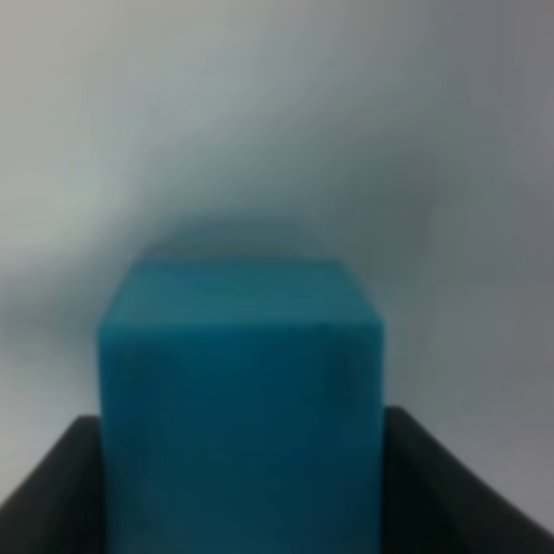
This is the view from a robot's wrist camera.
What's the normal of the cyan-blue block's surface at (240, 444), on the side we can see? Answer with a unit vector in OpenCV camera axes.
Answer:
(0.11, 0.17, -0.98)
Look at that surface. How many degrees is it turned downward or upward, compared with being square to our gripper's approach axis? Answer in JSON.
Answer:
{"direction": "up", "degrees": 13}
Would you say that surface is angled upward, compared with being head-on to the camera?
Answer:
no
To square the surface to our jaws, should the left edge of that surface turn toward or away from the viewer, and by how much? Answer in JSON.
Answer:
{"turn": "none", "degrees": 0}
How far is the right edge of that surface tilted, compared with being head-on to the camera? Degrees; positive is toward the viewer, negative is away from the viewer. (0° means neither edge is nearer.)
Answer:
-4
